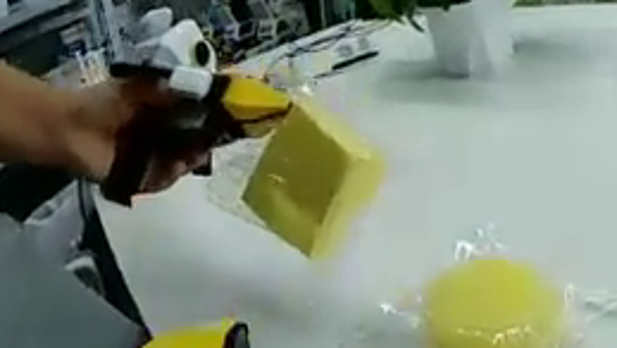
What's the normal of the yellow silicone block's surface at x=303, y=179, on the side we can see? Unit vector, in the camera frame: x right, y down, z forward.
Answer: x=-0.58, y=-0.19, z=-0.79
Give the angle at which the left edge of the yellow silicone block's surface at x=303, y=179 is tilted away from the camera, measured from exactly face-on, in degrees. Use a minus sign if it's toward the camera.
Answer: 37
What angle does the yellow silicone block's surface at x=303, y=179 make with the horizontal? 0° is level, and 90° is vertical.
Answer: 50 degrees.
